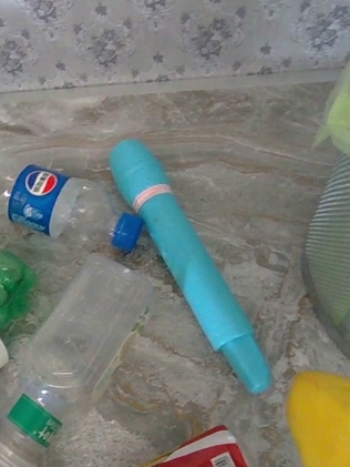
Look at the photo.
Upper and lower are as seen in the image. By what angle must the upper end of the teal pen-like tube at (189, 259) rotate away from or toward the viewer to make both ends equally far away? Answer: turn it toward the viewer by 22 degrees
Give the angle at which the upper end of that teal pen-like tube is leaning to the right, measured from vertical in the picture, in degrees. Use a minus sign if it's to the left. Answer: -30
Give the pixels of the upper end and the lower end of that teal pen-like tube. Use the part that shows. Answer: (121, 142) and (263, 390)
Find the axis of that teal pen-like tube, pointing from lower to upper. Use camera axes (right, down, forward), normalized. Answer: (-0.45, -0.80, 0.40)
